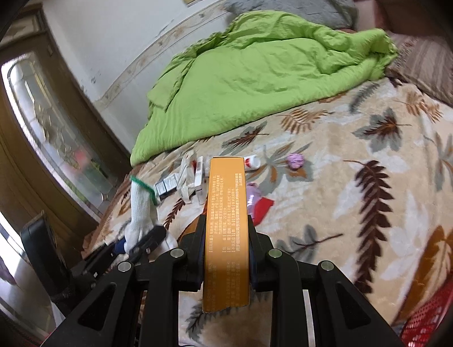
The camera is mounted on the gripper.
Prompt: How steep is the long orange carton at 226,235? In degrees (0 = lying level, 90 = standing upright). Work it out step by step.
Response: Ends: lower 228,313; upper 224,156
Axis, upper to lower (right, down, forward): (0.02, 0.81, -0.59)
Up: (-0.46, -0.73, -0.51)
Result: 17°.

